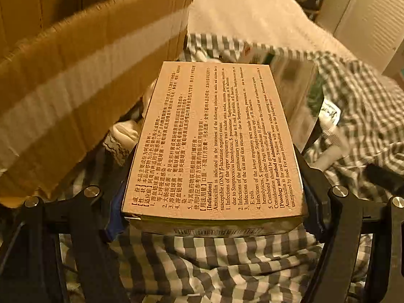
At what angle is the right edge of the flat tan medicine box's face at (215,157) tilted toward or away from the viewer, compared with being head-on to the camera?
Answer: 3 degrees away
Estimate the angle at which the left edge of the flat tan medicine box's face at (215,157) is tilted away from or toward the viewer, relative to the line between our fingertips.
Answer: 2 degrees toward
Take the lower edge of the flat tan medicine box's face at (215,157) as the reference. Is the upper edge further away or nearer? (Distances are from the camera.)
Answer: Further away
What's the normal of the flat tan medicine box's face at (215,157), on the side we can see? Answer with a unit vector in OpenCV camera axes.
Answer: (0.00, -0.54, -0.84)
